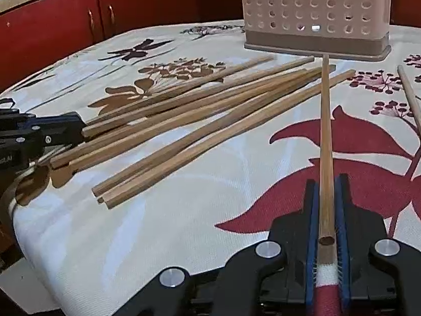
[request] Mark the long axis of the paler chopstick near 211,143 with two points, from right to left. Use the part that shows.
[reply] 320,85 and 105,203
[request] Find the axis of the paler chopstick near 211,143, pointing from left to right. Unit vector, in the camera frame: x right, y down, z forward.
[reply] [0.81, -0.46, 0.37]
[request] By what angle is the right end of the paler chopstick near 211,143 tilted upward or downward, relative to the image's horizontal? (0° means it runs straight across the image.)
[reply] 29° up
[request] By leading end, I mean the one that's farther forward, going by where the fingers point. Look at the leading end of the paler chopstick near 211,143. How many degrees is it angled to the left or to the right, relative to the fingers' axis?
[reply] 38° right
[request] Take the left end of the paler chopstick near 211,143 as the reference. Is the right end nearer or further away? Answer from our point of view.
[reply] further away
